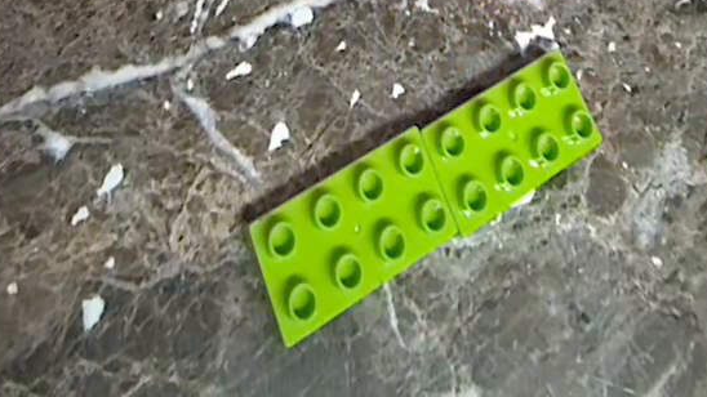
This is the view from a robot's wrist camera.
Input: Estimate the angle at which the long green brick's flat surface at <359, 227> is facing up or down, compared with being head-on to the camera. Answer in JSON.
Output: {"direction": "up", "degrees": 3}
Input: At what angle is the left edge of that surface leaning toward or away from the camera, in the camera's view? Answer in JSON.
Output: {"direction": "toward", "degrees": 17}
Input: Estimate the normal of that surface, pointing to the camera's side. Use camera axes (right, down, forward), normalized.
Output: (0.28, -0.06, -0.96)
